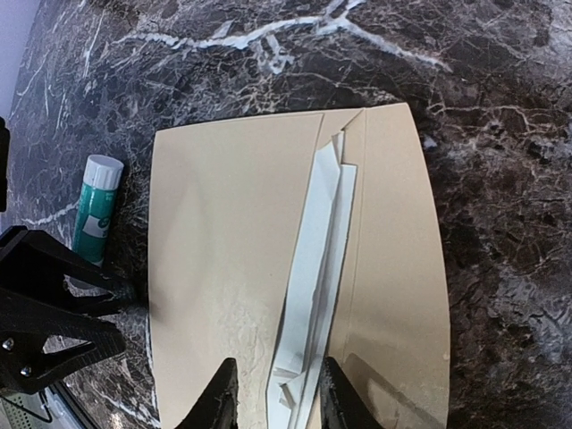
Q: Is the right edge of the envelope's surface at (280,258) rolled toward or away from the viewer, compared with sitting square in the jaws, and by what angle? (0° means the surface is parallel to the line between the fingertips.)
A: Toward by 30°.
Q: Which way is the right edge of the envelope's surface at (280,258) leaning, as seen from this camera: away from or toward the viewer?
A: Toward.
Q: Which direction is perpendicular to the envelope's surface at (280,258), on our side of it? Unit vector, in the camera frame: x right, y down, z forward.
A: [-0.49, 0.00, -0.87]
